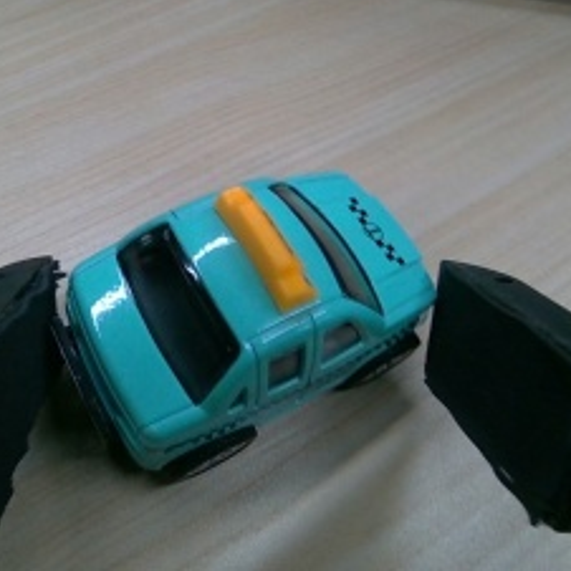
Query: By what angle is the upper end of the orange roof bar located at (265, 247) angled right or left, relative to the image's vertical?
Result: 34 deg left.
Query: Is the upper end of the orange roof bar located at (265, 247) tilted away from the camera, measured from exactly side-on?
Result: Yes.
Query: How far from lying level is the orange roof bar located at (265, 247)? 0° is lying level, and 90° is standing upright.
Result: 0 deg.
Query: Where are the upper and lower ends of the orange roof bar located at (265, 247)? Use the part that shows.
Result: (227, 189) and (303, 304)
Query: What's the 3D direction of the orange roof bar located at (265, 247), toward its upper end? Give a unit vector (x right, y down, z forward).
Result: (-0.52, -0.80, 0.30)
